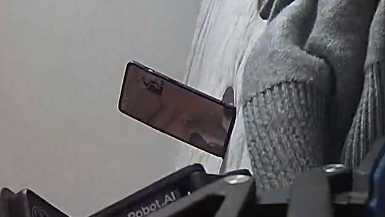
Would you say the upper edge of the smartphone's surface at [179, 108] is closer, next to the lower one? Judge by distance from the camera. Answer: yep
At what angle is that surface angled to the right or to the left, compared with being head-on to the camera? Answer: 20° left
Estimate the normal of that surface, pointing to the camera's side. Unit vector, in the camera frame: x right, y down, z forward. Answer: (-0.30, 0.31, -0.90)
